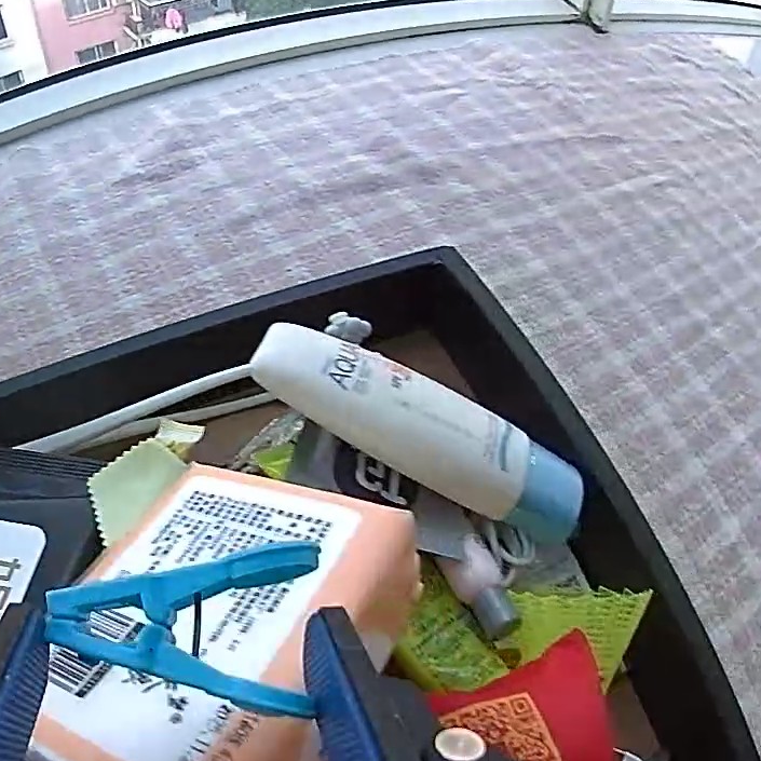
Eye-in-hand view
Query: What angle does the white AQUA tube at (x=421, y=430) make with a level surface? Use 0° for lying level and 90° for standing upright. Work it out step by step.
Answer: Ends: left (x=258, y=346); right (x=578, y=520)
Axis, right to left (right, down, forward): x=-0.89, y=-0.46, z=-0.07
Up: x=0.14, y=-0.60, z=-0.79
Result: 12°
